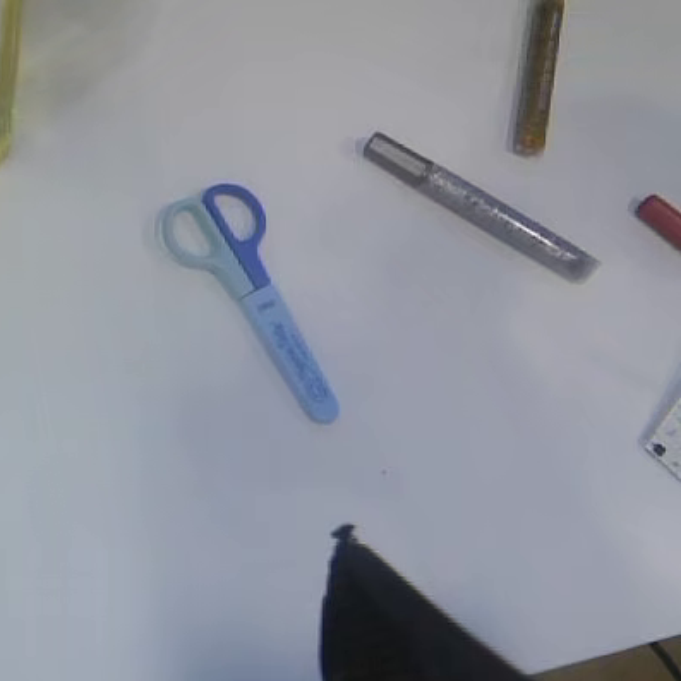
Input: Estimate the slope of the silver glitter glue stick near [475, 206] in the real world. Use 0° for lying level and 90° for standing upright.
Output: 0 degrees
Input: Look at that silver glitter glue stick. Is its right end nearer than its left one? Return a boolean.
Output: false
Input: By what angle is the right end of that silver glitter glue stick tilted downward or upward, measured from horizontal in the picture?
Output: downward by 30 degrees
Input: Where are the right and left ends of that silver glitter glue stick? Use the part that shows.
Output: [591, 274] and [367, 143]
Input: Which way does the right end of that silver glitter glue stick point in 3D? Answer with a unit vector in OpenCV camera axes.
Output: x=0.84, y=0.50, z=0.22
